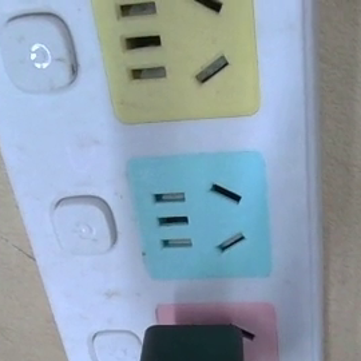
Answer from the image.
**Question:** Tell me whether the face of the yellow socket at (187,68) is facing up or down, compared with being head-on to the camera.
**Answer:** down

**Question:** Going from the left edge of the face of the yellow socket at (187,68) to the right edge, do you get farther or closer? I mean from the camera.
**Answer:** closer

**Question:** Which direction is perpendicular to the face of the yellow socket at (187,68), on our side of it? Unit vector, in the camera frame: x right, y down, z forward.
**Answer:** [-0.19, 0.36, -0.91]

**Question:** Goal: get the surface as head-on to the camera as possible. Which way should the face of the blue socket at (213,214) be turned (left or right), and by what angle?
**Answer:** turn it right by 9°

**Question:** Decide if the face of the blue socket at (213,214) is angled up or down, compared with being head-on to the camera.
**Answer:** down

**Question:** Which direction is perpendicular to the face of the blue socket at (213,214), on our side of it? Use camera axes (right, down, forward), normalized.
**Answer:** [-0.19, 0.36, -0.91]

